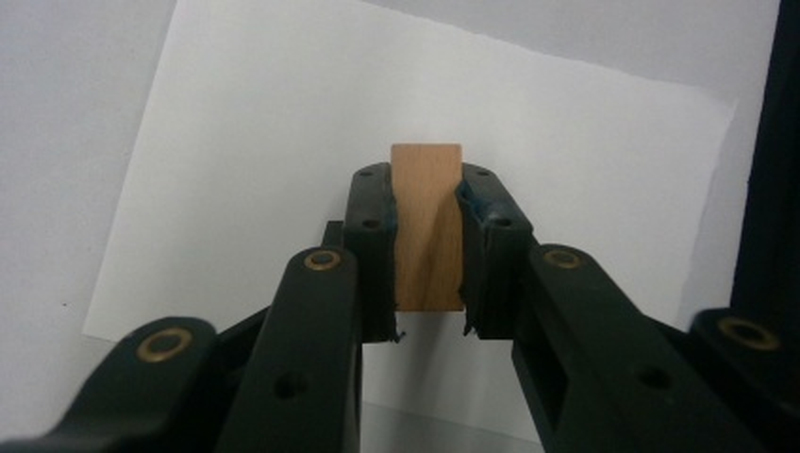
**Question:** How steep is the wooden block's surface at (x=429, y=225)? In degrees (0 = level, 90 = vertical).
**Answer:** 5°

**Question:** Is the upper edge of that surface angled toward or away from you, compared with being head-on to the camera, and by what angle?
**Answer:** 1° toward

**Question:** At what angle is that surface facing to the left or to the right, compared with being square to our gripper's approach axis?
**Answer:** 3° right

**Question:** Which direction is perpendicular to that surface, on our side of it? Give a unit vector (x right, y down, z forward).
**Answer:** (0.05, 0.01, -1.00)

